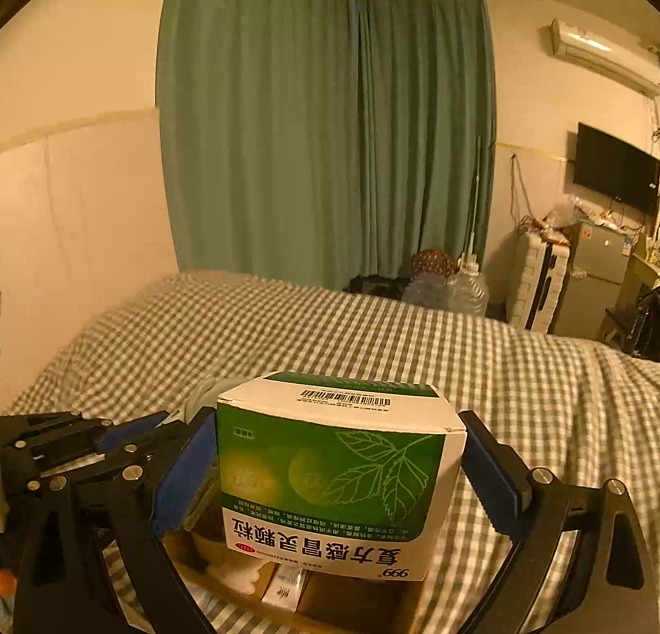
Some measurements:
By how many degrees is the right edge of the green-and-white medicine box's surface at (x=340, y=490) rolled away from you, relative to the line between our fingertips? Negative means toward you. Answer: -8
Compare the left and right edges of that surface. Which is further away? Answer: Left
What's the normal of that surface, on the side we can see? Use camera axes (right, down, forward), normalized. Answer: (-0.16, -0.06, -0.99)
